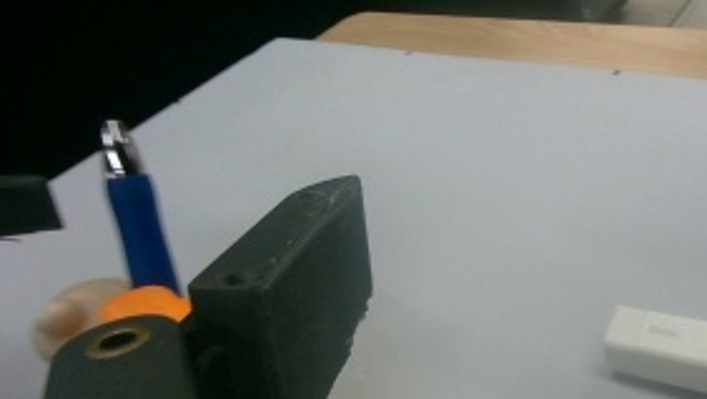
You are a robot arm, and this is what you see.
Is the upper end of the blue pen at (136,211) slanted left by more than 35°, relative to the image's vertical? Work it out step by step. Ends: upper (111,121); lower (159,297)
Result: Nope.
